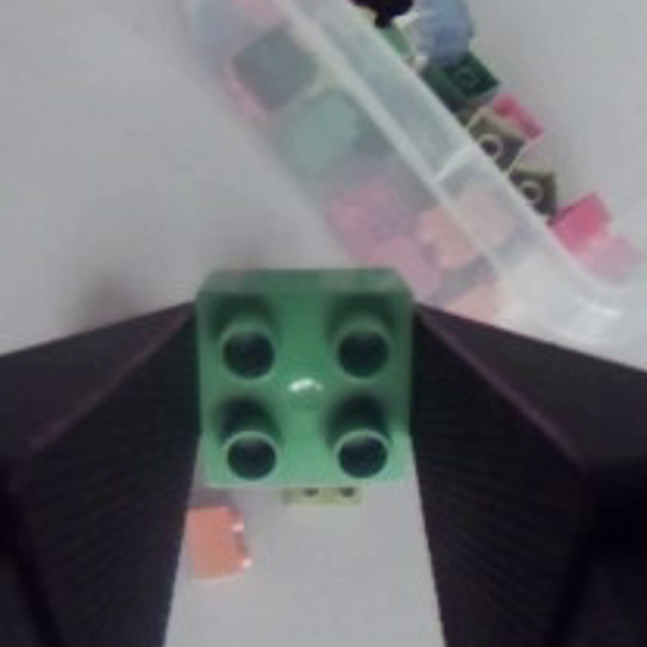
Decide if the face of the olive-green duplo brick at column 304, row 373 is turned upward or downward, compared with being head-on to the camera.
downward
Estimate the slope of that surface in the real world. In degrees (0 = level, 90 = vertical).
30 degrees
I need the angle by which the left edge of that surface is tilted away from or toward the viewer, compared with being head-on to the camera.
1 degree away from the viewer
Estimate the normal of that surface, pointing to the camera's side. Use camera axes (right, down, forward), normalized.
x=0.00, y=0.23, z=-0.97
